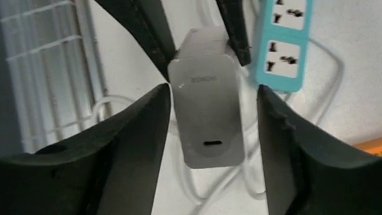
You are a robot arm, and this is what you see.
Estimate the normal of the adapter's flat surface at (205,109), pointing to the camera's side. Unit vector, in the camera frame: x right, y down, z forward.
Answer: x=-0.13, y=0.46, z=-0.88
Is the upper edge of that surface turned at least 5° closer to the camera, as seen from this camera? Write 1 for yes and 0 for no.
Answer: 1
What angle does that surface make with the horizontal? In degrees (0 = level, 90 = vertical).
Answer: 24°.
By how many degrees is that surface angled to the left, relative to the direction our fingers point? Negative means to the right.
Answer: 2
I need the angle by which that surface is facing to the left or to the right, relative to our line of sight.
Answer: 6° left.
